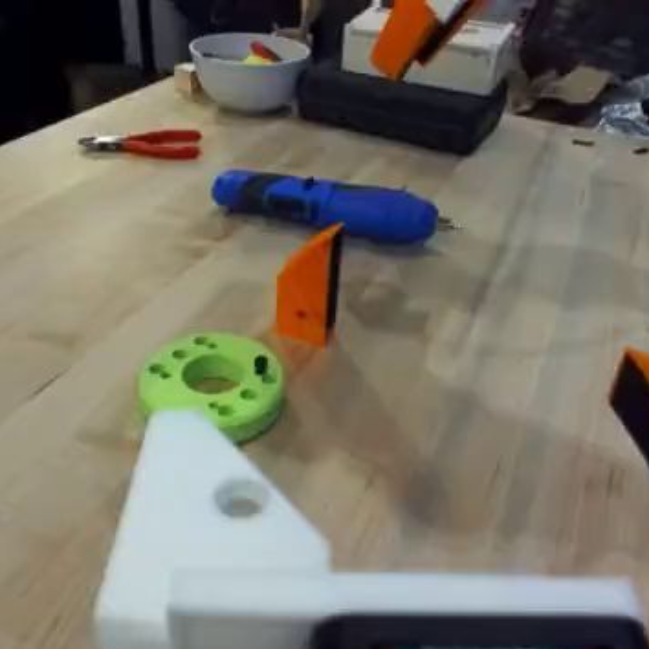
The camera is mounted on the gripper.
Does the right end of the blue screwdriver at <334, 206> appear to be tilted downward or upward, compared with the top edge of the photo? down
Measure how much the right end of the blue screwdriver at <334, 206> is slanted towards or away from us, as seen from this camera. 16° towards
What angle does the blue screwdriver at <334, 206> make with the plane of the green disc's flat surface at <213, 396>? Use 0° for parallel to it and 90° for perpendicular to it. 1°
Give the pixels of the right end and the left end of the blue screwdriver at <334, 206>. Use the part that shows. <455, 228> and <213, 183>
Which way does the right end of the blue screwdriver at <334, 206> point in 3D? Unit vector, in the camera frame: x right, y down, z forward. x=0.94, y=0.22, z=-0.25
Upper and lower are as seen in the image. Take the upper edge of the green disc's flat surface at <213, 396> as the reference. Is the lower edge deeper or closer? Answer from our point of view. closer
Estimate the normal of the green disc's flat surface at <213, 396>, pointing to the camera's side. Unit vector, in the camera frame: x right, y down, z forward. x=0.07, y=-0.81, z=-0.58
